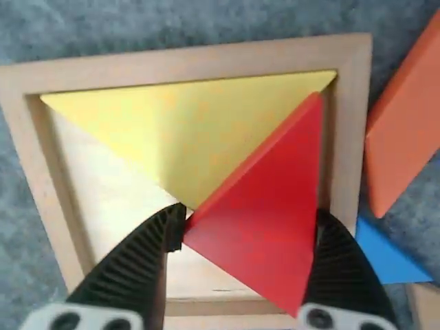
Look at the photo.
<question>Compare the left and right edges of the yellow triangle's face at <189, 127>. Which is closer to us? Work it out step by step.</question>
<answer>Normal (right, down, forward): [-0.10, 0.37, -0.93]
Result: the right edge</answer>
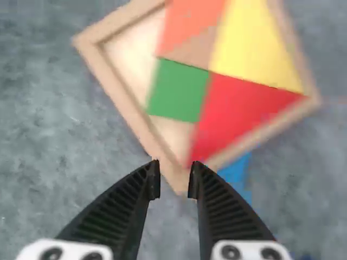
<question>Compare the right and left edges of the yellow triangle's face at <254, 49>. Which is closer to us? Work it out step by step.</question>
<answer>Normal (right, down, forward): [0.12, 0.13, -0.98]
Result: the left edge</answer>
